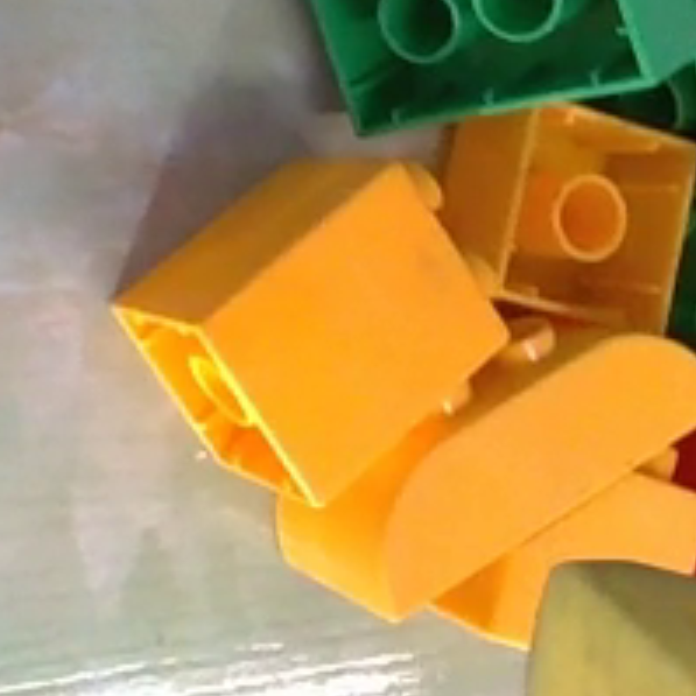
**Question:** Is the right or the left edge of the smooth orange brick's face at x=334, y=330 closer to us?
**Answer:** The left edge

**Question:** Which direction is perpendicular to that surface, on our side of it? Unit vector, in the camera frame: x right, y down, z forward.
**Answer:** x=0.50, y=0.09, z=-0.86

